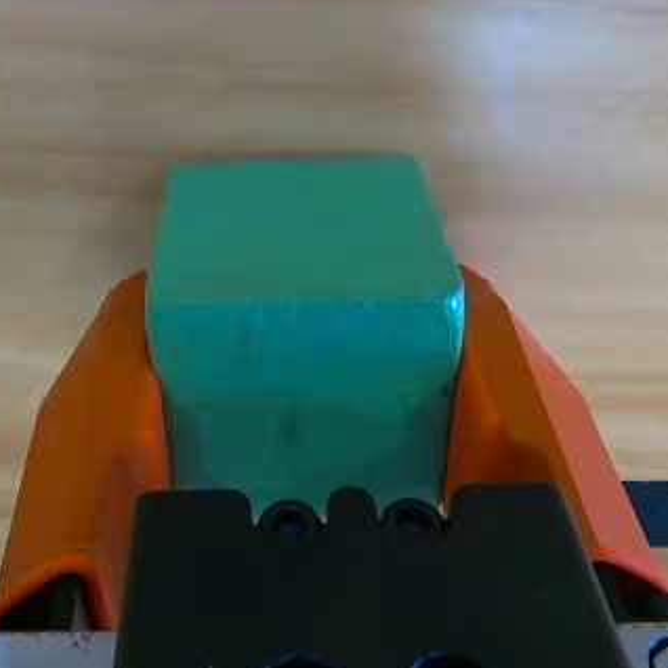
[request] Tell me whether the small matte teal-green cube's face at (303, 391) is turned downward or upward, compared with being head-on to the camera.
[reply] down
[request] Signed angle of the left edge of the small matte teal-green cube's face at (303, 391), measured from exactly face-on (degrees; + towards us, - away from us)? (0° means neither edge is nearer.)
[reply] 4
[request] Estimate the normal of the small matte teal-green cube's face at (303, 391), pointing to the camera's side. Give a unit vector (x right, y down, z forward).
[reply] x=0.08, y=0.58, z=-0.81
